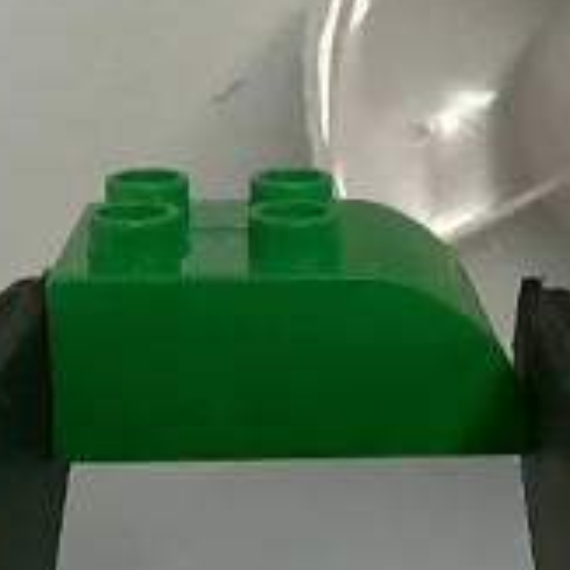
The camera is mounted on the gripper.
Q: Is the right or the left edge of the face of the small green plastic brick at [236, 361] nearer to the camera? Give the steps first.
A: Normal (right, down, forward): [-0.12, 0.28, -0.95]
Result: right
